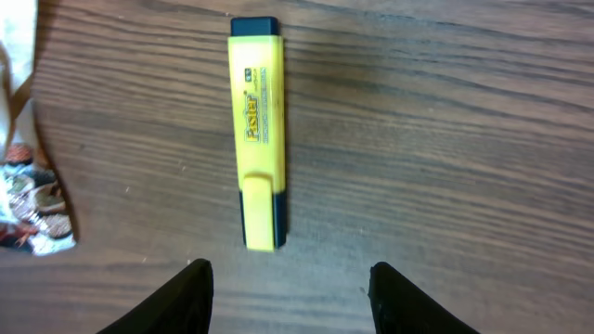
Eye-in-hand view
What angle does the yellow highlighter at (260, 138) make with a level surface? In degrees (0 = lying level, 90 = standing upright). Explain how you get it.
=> Ends: lower (264, 251); upper (256, 17)
Axis, upper to lower (right, down, forward): x=0.00, y=0.95, z=0.32
Up: x=-0.18, y=0.29, z=-0.94
Result: 1°
